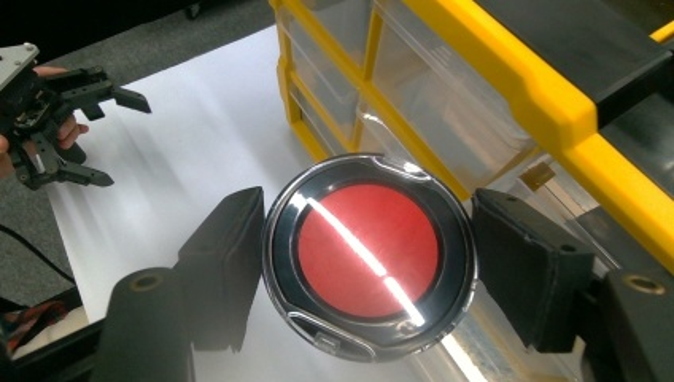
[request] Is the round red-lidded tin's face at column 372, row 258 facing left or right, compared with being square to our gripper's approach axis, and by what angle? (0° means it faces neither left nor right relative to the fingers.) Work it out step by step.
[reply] Normal (right, down, forward): x=-0.01, y=-0.23, z=-0.97
Fingers: x=-0.01, y=-0.31, z=0.95
Result: Left by 2 degrees
